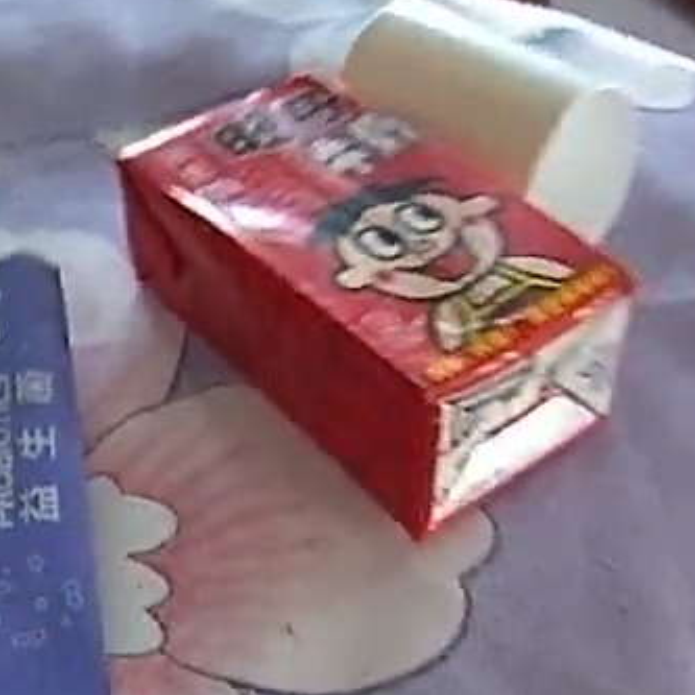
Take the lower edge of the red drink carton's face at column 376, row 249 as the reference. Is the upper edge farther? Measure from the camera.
Yes.
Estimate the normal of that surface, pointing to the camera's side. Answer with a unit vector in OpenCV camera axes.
[0.00, -0.73, -0.68]
